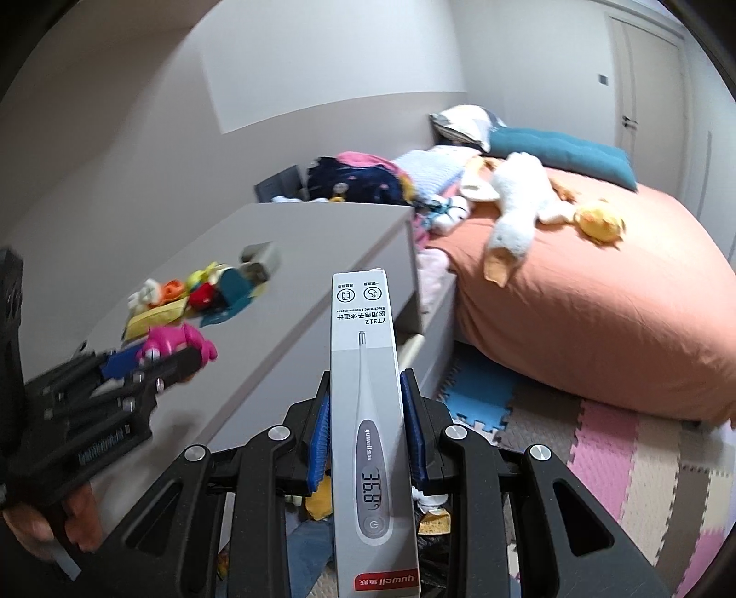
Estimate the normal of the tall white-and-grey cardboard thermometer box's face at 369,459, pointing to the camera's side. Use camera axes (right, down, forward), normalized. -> (-0.04, -0.66, -0.75)
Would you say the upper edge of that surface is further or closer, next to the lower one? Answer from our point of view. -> further
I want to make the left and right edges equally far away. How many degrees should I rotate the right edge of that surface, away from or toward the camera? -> turn it away from the camera by 2 degrees
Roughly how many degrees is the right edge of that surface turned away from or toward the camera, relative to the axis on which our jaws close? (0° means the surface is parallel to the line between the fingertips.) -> toward by 3 degrees
